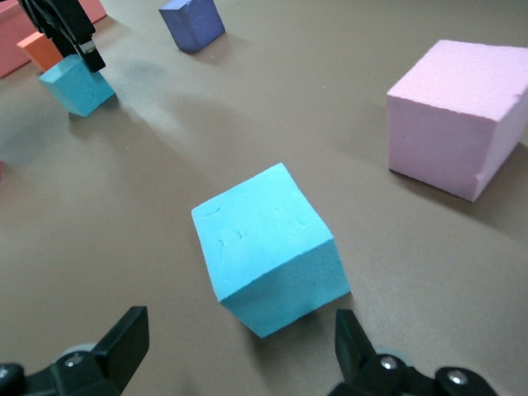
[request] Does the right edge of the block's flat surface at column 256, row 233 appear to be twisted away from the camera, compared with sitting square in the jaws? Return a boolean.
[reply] False
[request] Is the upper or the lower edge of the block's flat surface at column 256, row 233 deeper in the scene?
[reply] Upper.
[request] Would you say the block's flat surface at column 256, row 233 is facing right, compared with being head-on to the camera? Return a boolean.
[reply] False
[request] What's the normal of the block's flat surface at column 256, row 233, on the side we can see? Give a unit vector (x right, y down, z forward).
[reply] [-0.29, -0.61, -0.74]
